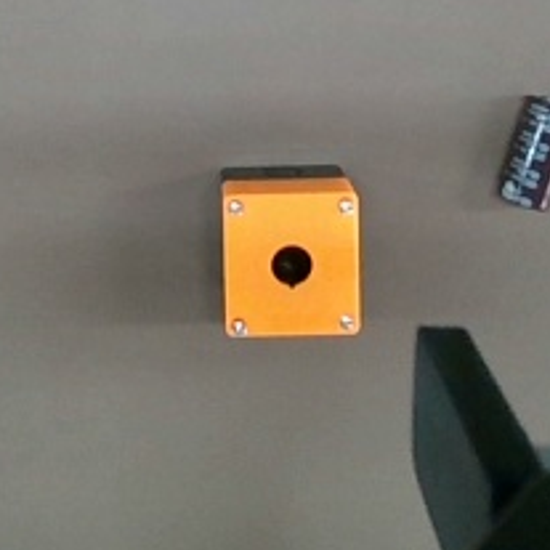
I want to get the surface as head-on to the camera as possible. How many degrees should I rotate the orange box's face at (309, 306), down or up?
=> Turn it 21° up
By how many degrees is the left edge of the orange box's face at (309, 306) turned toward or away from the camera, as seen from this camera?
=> 6° toward
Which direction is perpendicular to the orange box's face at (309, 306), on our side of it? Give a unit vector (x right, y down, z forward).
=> (0.06, 0.33, -0.94)
